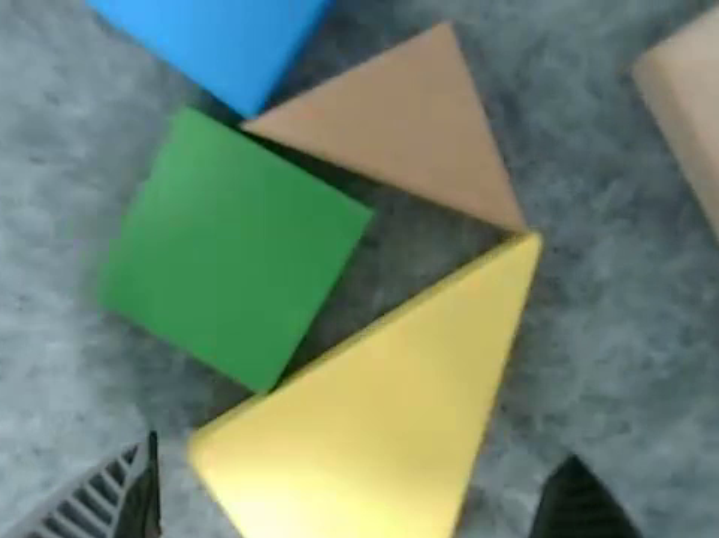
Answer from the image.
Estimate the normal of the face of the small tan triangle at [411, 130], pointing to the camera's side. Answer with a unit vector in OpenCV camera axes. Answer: [0.04, 0.13, -0.99]
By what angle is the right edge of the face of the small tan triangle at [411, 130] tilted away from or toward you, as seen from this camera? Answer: Away from me by 6°
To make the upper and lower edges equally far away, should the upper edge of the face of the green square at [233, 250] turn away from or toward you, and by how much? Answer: Turn it away from me by 4°
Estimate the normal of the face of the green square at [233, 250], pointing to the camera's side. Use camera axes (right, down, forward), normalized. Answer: [0.06, 0.10, -0.99]
